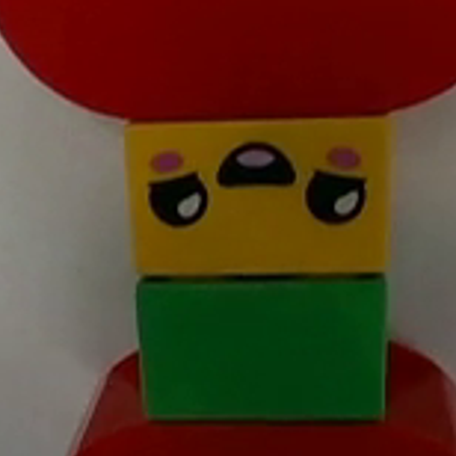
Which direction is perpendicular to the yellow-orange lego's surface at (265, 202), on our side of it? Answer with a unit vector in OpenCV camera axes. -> (-0.06, 0.29, -0.96)
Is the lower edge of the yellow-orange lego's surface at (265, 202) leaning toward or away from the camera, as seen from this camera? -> away
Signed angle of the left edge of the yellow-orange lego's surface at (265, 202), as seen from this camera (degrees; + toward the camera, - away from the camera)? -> -2
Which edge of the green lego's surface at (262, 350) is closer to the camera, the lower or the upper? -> upper
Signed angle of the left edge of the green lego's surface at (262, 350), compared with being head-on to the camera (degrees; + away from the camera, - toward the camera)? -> 2
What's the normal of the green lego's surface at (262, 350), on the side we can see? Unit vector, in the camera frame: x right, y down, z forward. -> (-0.06, 0.29, -0.96)
